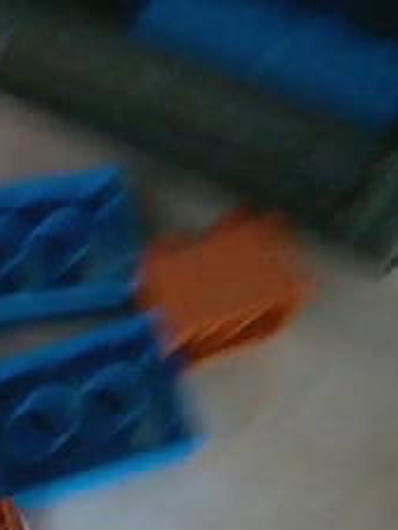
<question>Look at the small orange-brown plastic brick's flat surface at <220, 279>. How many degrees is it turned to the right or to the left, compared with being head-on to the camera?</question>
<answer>to the right by 7 degrees</answer>
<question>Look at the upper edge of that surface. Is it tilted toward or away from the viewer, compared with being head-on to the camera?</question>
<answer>away from the viewer</answer>
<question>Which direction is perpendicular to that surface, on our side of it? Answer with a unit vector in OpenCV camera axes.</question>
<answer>x=0.09, y=-0.36, z=-0.93</answer>
